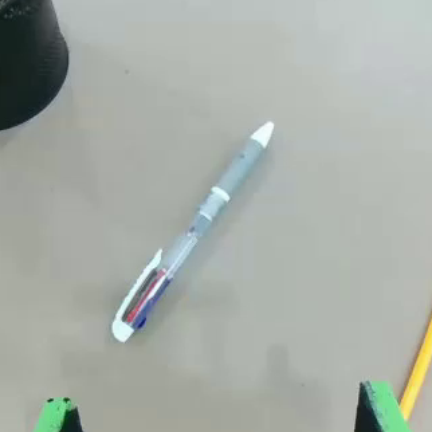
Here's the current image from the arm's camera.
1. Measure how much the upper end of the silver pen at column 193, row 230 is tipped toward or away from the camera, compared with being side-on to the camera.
13° away
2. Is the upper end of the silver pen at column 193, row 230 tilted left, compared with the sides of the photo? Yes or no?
no
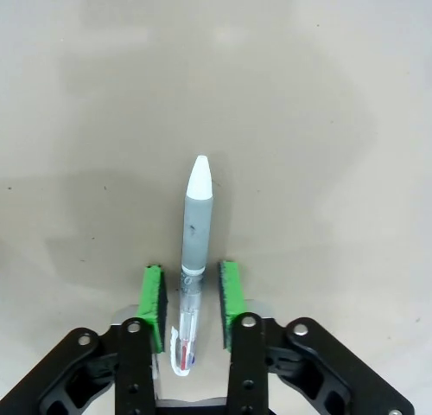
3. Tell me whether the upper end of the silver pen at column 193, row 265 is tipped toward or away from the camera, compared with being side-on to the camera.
toward
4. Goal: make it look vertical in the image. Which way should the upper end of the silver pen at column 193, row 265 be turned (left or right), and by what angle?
turn it 5° left
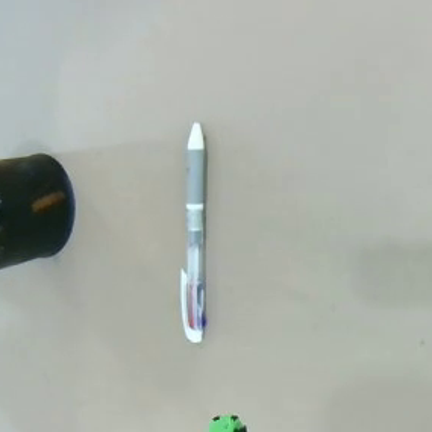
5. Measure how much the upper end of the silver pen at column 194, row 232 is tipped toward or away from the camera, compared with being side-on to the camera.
11° toward
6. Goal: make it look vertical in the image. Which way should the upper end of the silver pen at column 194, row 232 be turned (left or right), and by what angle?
turn it 2° left
